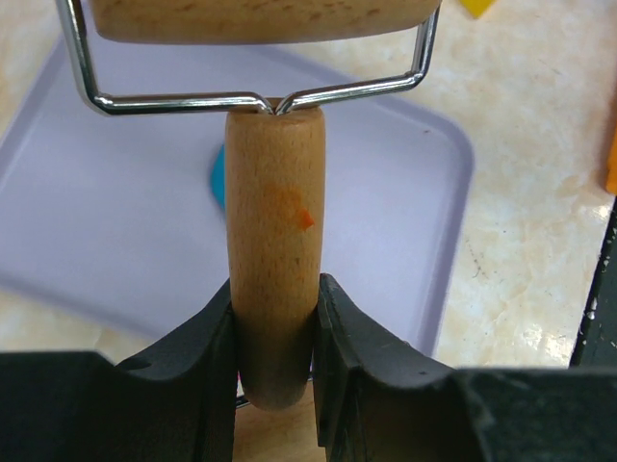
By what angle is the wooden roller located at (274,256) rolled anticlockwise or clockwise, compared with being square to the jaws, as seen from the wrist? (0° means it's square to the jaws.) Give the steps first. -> Ends: upper (273,108); lower (276,409)
Axis, lower to upper (right, down, forward): [0.03, -0.91, -0.42]
Fingers: [-0.04, -0.76, 0.64]
Result: 0 degrees.
